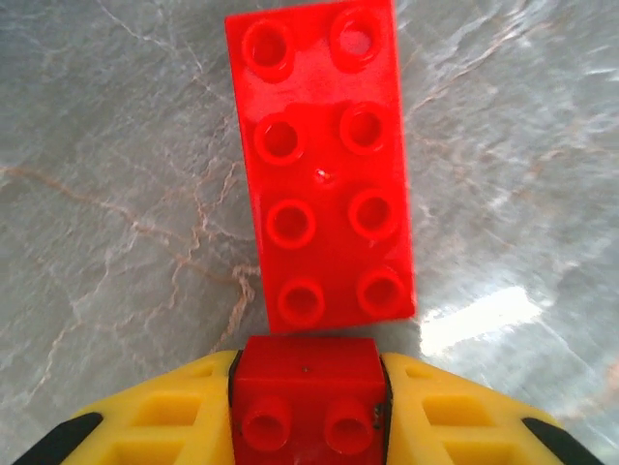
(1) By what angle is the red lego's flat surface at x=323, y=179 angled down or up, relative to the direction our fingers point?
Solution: 14 degrees up
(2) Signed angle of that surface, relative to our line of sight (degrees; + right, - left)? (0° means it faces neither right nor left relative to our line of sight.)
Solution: 2
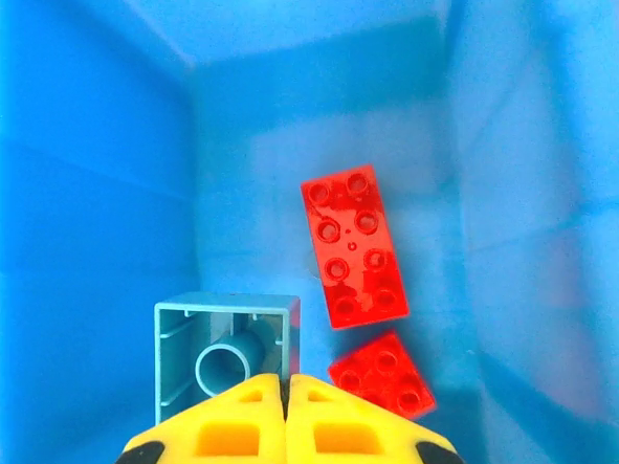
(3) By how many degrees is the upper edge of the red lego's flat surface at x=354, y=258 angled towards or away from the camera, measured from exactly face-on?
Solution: 4 degrees away
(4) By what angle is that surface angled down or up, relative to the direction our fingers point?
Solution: 32 degrees up
